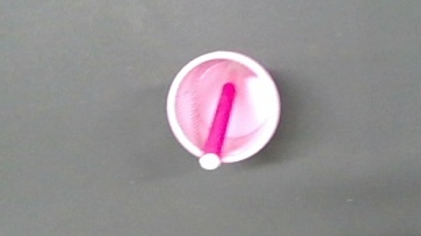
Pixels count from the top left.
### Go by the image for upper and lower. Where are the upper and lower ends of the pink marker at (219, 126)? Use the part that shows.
(231, 82) and (207, 169)

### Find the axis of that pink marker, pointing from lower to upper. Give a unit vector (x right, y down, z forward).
x=0.20, y=-0.70, z=0.69

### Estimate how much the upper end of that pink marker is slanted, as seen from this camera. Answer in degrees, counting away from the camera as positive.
43

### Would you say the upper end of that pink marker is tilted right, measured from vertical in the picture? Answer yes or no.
Yes.

